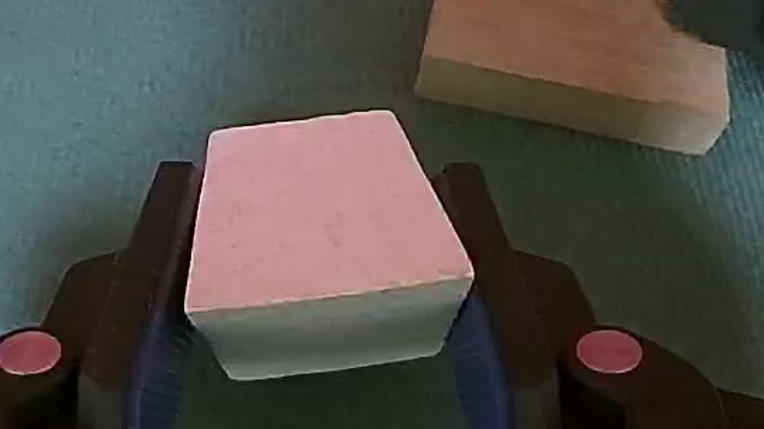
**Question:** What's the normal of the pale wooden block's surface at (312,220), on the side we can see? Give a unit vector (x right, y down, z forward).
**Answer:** [-0.04, -0.83, -0.56]

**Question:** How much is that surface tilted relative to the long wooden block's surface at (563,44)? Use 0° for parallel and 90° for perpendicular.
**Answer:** 31°

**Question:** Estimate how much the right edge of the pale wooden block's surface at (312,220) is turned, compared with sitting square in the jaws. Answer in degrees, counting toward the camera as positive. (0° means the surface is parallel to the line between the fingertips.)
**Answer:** 4

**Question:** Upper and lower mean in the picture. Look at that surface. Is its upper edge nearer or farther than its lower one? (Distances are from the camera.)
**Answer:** farther

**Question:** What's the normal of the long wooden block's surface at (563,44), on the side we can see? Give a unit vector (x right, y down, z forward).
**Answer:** [0.13, -0.44, -0.89]

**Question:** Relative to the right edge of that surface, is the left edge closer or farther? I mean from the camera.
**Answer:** closer

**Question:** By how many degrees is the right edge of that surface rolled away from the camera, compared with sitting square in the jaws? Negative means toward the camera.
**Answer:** 4

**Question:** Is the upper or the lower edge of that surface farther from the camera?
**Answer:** upper

